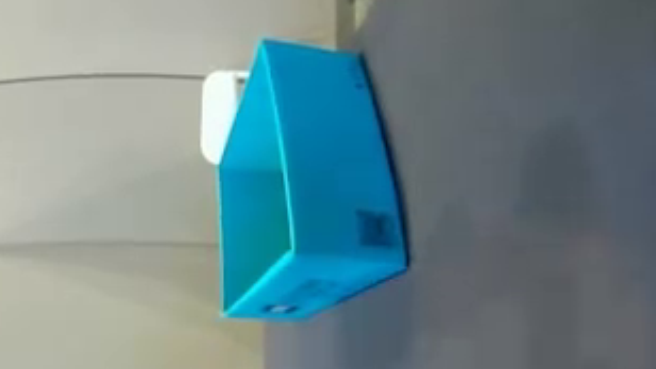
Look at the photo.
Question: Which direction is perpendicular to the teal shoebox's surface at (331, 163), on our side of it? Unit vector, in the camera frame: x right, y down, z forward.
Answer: (0.42, -0.44, -0.79)

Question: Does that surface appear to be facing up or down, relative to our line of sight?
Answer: up

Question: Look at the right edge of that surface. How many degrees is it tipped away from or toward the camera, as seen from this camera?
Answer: away from the camera by 29 deg

